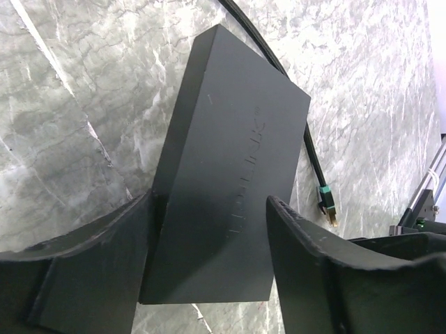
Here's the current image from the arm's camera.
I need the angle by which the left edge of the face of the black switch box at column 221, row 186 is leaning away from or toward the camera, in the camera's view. 36° toward the camera
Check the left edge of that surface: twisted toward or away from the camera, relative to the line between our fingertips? toward the camera
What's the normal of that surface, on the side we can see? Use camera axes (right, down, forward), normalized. x=0.59, y=0.07, z=-0.81
